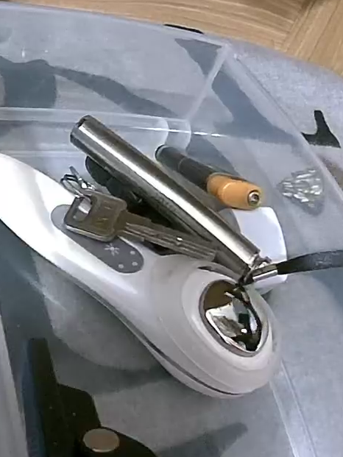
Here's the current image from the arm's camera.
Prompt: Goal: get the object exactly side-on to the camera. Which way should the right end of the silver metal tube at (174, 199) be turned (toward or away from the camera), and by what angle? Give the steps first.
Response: Ends: right (268, 278); left (74, 125)
Axis, left to right (right, down, forward): x=0.77, y=0.62, z=-0.16
Result: turn it away from the camera by 12°

